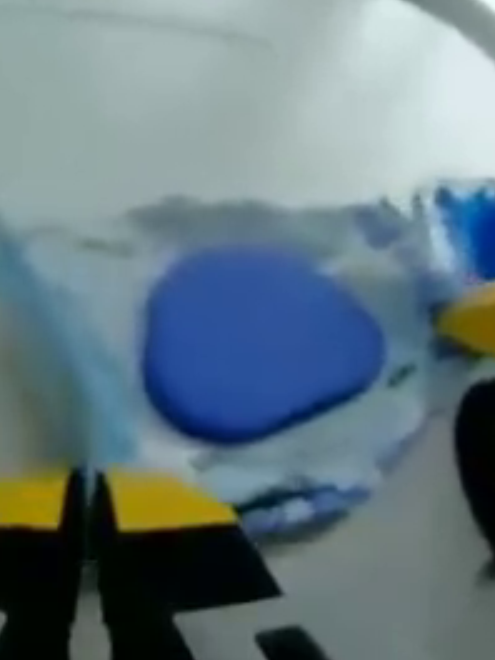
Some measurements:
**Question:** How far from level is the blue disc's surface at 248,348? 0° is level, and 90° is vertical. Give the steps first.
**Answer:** Normal (right, down, forward): x=0.51, y=-0.52, z=-0.68
Up: x=0.50, y=-0.54, z=-0.68
Result: 1 deg

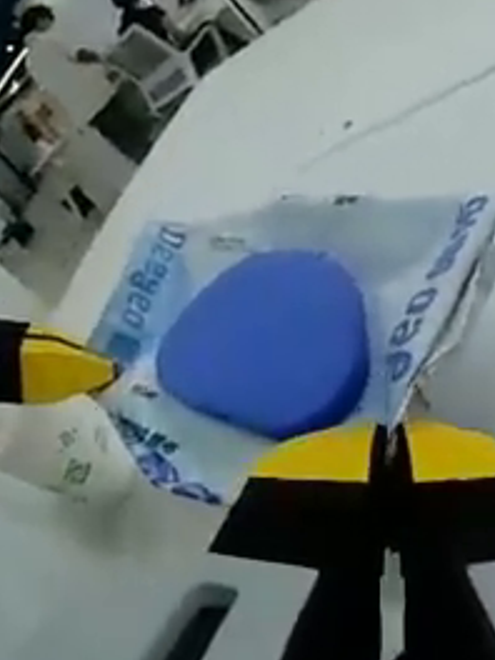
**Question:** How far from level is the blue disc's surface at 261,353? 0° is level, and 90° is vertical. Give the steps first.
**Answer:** Normal (right, down, forward): x=-0.69, y=-0.41, z=-0.60
Up: x=-0.69, y=-0.52, z=-0.50
Result: 9 deg

